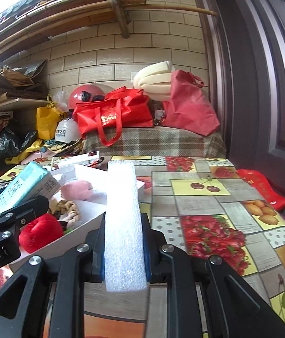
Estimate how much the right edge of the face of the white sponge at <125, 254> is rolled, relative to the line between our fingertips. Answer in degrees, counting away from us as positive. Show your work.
Normal (right, down, forward): [0.06, -0.70, -0.71]
Line between the fingertips: [0.99, 0.01, 0.11]
Result: -1

